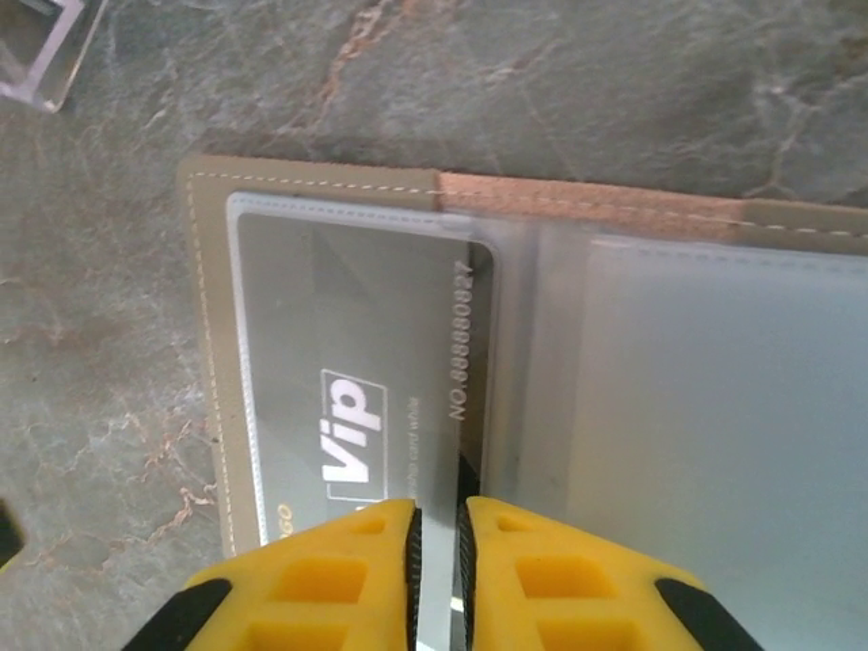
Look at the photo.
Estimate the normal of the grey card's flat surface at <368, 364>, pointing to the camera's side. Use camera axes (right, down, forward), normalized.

x=-0.48, y=0.23, z=-0.84

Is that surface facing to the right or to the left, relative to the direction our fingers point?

left

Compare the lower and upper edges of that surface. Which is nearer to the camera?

upper

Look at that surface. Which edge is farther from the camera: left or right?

left

